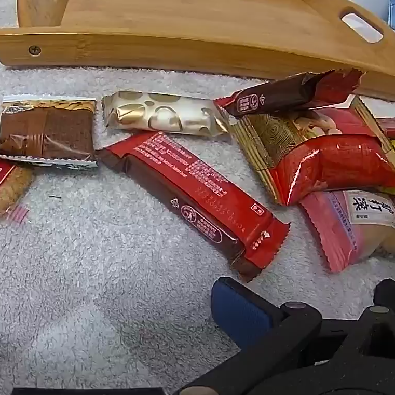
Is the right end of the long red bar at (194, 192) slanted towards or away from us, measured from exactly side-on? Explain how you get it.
Ends: right (275, 256); left (111, 129)
Axis, left to right (right, down, forward): [0.77, 0.58, -0.27]
Result: Towards us

